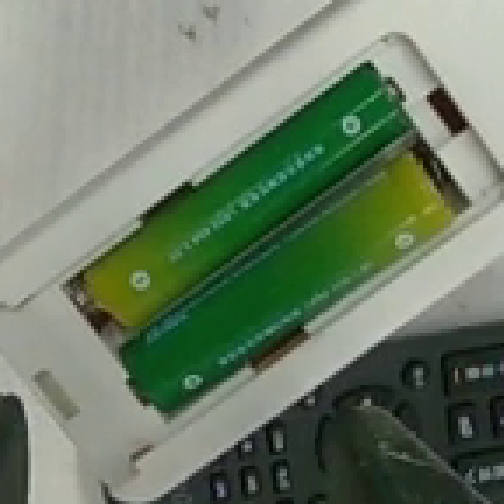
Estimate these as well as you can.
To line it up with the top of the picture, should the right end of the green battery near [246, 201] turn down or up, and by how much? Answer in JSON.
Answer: {"turn": "down", "degrees": 36}
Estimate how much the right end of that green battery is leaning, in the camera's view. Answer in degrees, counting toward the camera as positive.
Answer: 4
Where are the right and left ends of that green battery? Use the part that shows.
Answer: [396, 91] and [98, 309]
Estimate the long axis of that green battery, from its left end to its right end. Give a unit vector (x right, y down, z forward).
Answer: x=0.81, y=-0.59, z=-0.08
